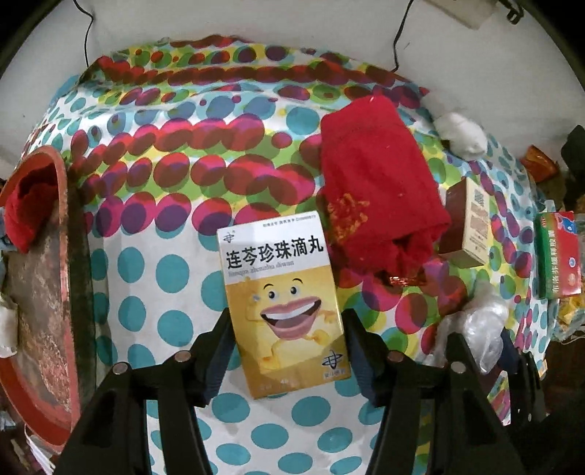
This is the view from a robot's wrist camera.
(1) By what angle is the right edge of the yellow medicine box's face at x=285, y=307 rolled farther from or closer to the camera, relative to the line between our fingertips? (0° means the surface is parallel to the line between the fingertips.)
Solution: Farther from the camera by 1 deg
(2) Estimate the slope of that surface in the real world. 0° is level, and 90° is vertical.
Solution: 2 deg
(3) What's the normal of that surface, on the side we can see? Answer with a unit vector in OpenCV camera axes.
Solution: (0.04, -0.23, -0.97)
